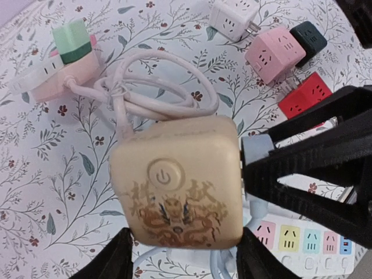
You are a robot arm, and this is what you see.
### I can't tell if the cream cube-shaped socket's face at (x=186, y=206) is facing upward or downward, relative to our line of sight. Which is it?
Down.

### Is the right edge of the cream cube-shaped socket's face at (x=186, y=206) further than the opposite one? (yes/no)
No.

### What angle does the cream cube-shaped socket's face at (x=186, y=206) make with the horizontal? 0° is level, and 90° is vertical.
28°.

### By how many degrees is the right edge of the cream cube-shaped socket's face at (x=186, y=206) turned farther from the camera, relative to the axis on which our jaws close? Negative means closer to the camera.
-13

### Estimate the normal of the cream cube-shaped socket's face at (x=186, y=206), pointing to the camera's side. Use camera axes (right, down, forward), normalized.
x=-0.22, y=0.20, z=-0.96

